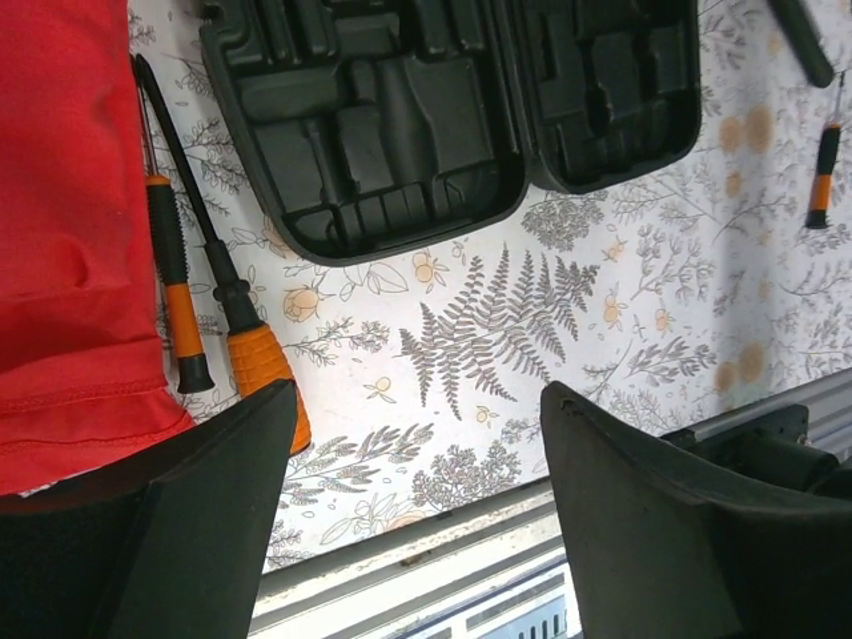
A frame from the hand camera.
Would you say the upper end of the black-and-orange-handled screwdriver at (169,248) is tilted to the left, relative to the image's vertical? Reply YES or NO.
YES
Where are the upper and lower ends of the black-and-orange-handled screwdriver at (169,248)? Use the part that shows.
(139,88) and (197,392)
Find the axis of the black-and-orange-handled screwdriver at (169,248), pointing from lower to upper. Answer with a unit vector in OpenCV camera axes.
[-0.14, -0.99, -0.10]
